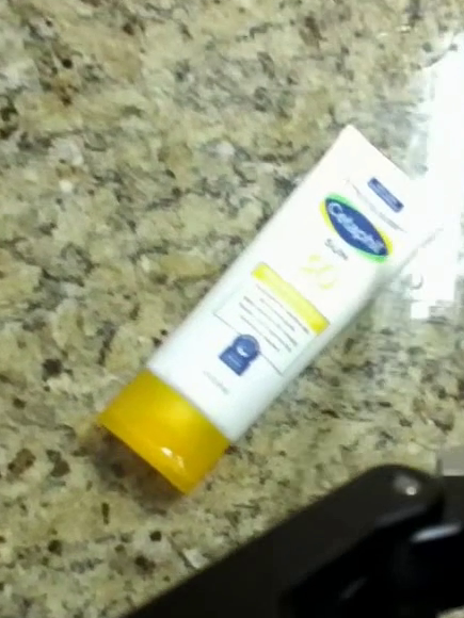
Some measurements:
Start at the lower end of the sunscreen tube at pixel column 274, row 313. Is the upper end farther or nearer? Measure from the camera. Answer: farther
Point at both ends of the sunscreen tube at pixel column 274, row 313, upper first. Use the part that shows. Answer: column 401, row 170 and column 142, row 460
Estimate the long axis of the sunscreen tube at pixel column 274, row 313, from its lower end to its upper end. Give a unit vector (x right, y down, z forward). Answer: [0.64, -0.70, 0.31]
